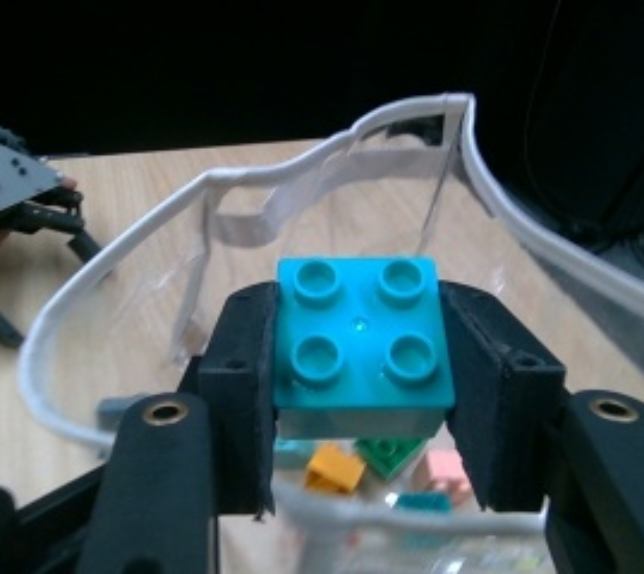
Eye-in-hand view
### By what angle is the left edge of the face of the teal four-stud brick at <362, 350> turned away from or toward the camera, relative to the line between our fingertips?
Away from the camera by 2 deg.

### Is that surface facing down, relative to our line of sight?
No.

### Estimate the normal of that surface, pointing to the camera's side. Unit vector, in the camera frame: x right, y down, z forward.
x=-0.01, y=-0.52, z=-0.85

